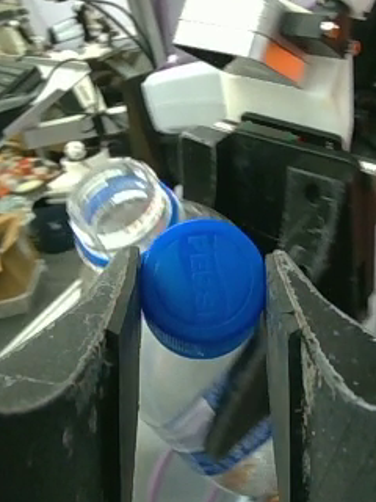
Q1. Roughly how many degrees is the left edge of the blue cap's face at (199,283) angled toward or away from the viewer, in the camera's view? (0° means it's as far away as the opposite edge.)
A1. 4° toward

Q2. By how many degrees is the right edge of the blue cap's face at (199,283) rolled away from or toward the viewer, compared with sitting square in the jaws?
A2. 5° away

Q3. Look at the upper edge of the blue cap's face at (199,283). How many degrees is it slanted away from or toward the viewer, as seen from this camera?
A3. 12° away

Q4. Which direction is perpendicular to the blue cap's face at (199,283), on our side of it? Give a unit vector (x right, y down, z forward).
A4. (0.06, -0.25, -0.97)

